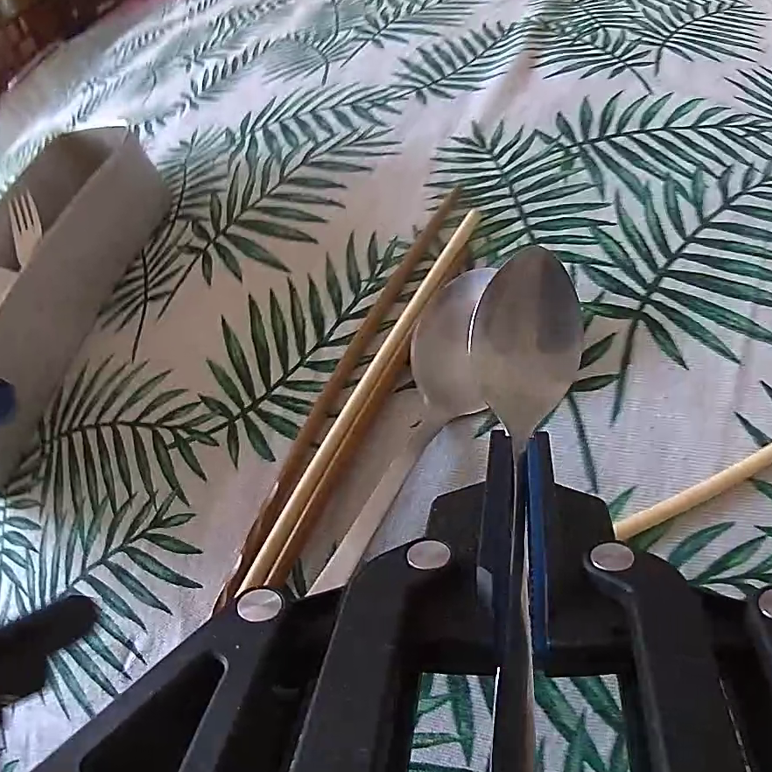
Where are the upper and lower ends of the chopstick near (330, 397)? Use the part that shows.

(456, 188) and (220, 611)

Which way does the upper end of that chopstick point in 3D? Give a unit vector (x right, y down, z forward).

x=0.45, y=-0.84, z=0.31

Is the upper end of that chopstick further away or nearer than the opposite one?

Further away.

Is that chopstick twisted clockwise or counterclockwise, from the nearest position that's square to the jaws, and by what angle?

CW by 29°.

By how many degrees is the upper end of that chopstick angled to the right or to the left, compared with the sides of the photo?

Right by 29°.

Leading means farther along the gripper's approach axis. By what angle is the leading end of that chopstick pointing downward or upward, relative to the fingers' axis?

Up by 42°.

